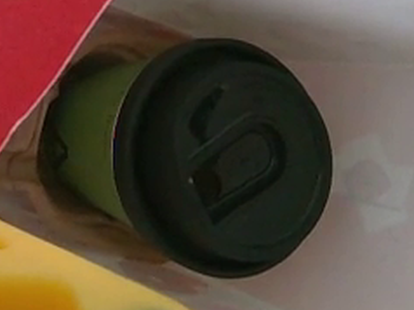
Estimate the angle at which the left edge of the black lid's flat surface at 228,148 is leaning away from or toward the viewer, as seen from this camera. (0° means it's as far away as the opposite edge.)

Toward the viewer by 32 degrees.

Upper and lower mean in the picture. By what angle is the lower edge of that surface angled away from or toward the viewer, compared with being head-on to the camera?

Away from the viewer by 3 degrees.

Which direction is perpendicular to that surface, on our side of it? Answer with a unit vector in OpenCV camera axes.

x=0.51, y=0.05, z=-0.86

